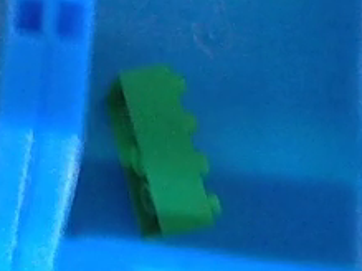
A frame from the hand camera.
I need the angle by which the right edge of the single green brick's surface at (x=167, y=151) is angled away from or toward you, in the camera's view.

16° away from me

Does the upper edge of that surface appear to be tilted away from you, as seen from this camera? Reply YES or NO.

YES

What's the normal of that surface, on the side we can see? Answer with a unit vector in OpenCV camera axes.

[0.29, -0.24, -0.93]

